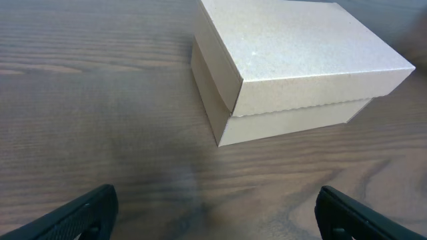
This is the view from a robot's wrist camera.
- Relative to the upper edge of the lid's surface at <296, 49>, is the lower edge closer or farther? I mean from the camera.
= Closer
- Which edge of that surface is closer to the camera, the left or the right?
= Left
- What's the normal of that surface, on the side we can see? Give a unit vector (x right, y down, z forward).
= x=0.17, y=-0.59, z=-0.79
